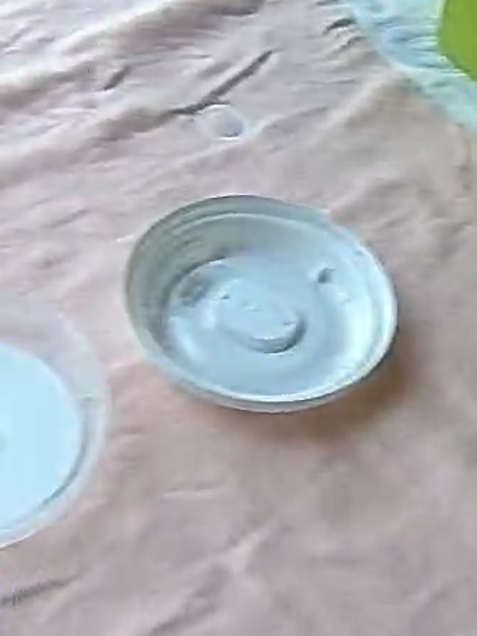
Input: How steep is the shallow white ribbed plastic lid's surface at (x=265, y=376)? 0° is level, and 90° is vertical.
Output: 1 degree
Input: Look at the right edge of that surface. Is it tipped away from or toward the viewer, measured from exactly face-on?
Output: Away
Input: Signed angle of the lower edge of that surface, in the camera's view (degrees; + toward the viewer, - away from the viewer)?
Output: 35
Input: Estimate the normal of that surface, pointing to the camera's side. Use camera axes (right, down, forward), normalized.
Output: (0.10, -0.62, -0.78)
